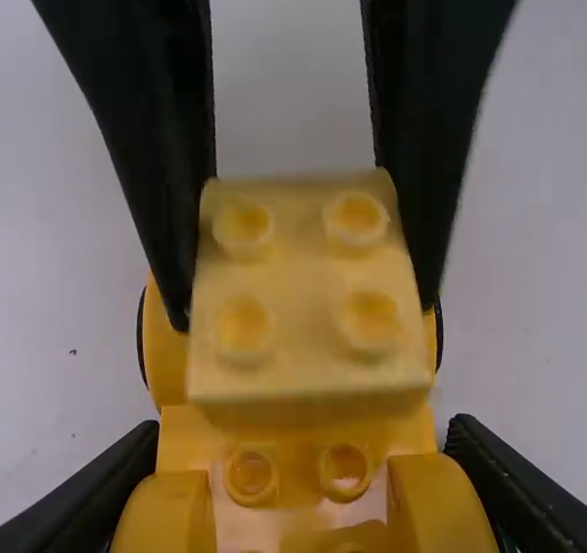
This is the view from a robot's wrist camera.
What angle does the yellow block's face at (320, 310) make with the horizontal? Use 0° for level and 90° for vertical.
10°
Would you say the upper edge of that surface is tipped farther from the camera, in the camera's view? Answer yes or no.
Yes
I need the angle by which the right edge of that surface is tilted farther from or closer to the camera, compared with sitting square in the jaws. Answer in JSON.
{"direction": "closer", "degrees": 1}
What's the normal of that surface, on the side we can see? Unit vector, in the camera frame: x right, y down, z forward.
(-0.04, -0.36, -0.93)
